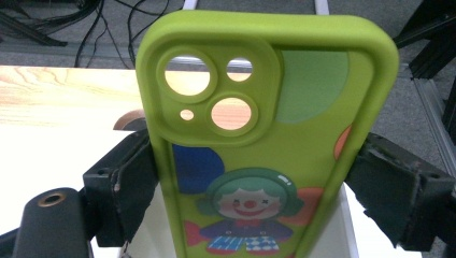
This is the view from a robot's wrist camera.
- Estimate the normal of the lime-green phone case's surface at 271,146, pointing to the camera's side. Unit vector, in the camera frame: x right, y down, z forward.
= x=-0.01, y=0.54, z=-0.84
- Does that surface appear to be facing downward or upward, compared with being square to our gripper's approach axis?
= down
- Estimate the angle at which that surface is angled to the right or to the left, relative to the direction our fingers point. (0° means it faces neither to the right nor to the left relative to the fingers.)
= left by 1°
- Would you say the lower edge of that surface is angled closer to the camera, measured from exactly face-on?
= no
